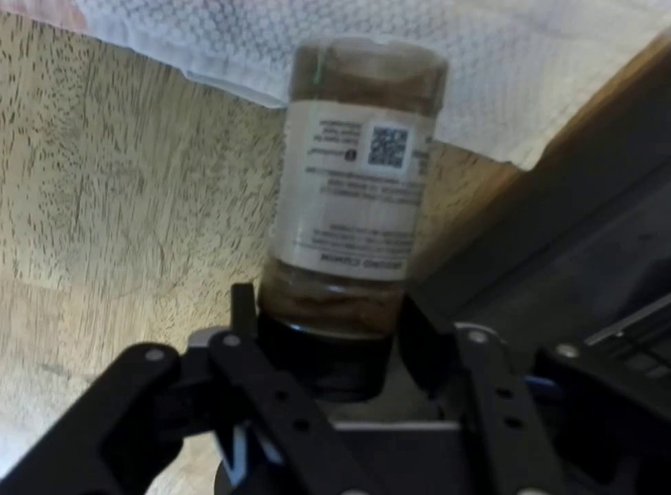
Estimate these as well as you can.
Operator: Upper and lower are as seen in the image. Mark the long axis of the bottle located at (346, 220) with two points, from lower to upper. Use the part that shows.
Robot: (317, 391) and (377, 38)
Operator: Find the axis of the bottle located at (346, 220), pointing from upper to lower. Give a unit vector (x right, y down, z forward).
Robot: x=-0.16, y=0.98, z=0.11
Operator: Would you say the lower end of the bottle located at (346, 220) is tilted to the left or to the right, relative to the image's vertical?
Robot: To the left.
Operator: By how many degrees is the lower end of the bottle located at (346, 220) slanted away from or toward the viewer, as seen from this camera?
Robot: 4° away from the viewer.
